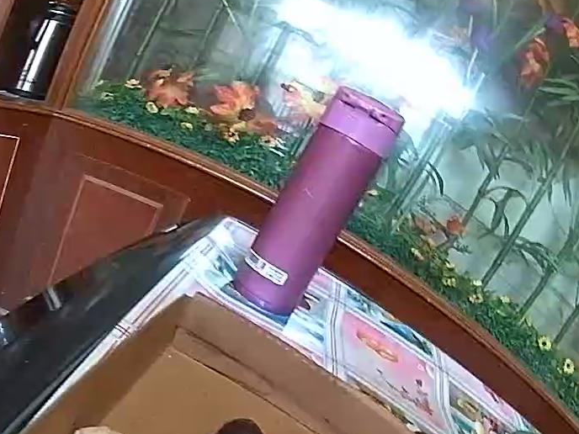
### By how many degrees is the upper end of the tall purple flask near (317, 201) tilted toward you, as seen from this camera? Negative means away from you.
5

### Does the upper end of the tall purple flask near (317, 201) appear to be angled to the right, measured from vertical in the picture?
Yes.

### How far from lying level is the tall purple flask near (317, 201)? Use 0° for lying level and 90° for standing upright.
88°.

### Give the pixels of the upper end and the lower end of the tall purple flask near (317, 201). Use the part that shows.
(375, 99) and (258, 305)

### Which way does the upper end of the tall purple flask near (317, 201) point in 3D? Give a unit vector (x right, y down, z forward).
(0.48, -0.87, -0.14)

